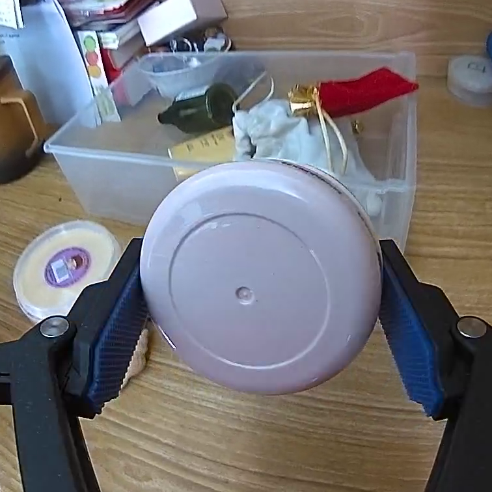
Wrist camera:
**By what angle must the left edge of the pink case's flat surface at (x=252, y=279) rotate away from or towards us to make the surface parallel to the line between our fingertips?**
Turn it towards us by 17 degrees

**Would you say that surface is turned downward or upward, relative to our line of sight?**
Down

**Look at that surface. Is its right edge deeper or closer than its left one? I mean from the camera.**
Closer

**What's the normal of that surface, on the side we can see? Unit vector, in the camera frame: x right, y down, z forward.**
(-0.32, 0.21, -0.92)

